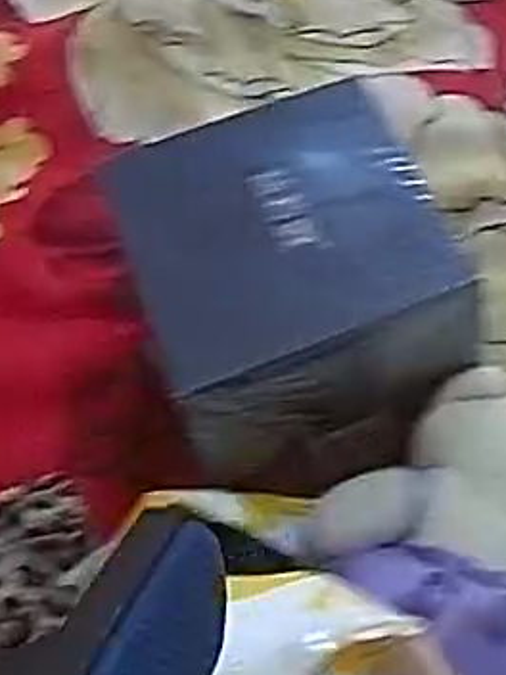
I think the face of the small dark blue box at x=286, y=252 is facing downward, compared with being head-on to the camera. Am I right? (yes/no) No.
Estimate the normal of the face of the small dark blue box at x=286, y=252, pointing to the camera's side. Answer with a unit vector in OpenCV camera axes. x=-0.13, y=-0.54, z=-0.83
